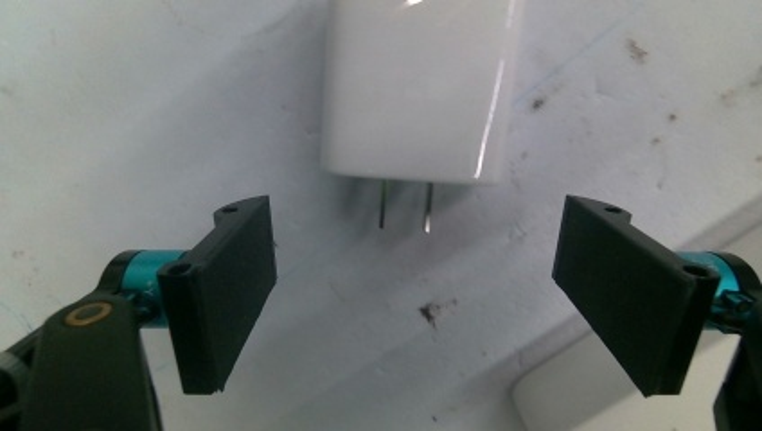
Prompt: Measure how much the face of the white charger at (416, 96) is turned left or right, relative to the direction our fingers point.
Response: 3 deg left

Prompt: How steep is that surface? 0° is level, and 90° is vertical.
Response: 3 deg

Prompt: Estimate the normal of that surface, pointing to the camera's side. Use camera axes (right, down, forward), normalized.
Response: [-0.05, 0.19, -0.98]

